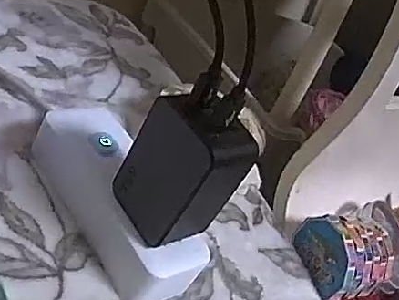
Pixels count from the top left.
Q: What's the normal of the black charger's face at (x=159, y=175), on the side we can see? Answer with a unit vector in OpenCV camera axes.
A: [-0.63, 0.16, -0.76]
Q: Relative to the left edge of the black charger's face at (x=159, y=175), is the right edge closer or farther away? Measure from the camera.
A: Closer.
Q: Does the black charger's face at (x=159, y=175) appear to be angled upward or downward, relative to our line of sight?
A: Down.
